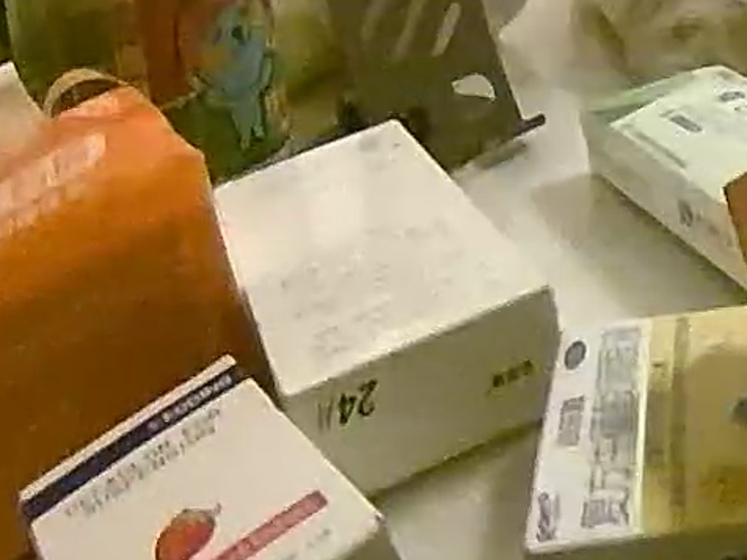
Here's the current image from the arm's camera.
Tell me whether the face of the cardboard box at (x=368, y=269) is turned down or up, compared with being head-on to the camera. up
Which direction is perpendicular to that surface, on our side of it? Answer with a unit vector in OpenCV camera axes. x=-0.25, y=-0.88, z=-0.41
